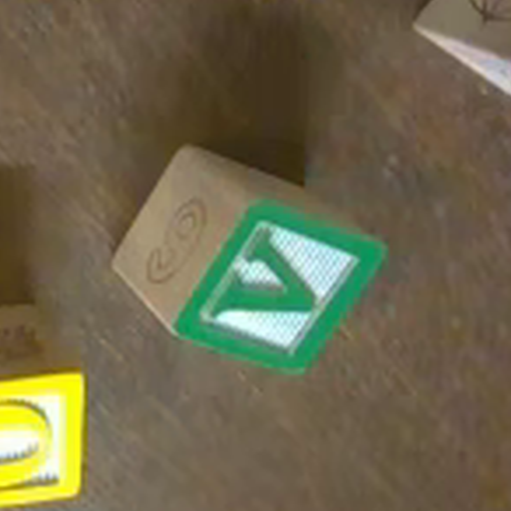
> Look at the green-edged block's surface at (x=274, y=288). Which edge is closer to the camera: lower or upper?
Upper.
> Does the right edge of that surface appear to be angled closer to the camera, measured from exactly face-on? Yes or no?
No.
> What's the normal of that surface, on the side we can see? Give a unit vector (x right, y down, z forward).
x=0.44, y=0.41, z=-0.80
